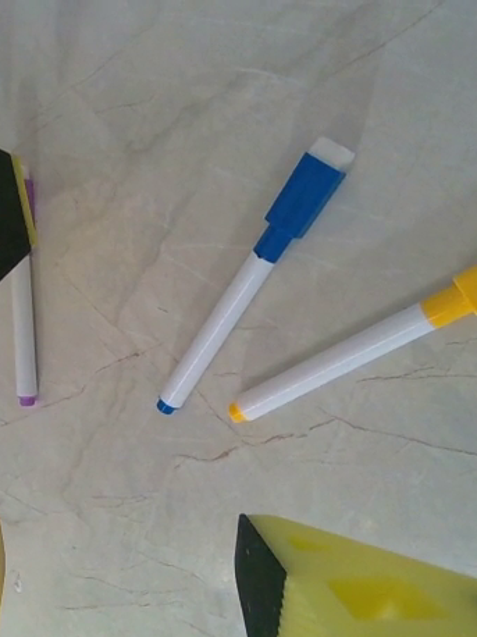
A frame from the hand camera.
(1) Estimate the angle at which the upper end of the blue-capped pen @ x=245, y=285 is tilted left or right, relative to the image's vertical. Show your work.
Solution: Ends: upper x=338, y=144; lower x=162, y=411
Result: Right by 33°
